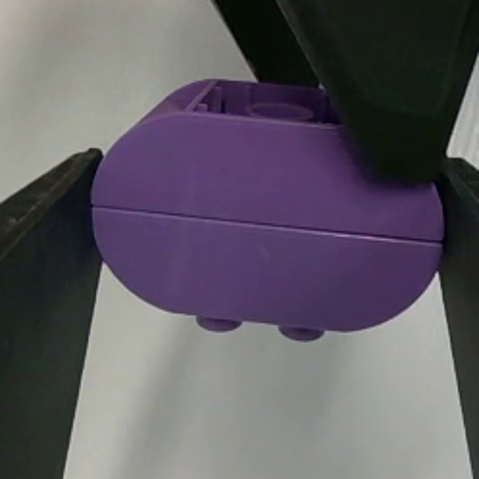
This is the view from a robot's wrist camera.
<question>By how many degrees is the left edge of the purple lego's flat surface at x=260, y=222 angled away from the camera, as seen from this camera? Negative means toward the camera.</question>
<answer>6</answer>
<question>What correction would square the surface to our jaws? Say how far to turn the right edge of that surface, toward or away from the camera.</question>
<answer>Turn it away from the camera by 3 degrees.</answer>
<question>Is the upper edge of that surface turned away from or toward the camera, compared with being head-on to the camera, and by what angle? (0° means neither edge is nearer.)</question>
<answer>Toward by 22 degrees.</answer>
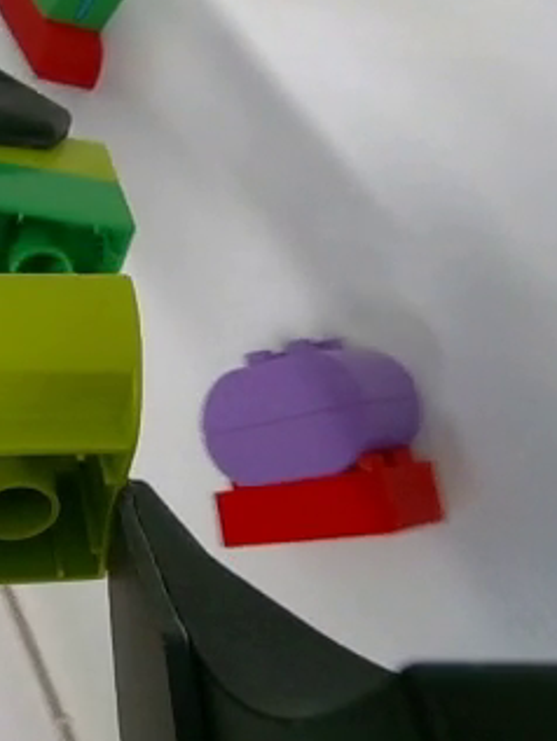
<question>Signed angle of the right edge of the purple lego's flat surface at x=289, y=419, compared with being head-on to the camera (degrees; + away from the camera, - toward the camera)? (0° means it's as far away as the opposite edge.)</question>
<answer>-35</answer>
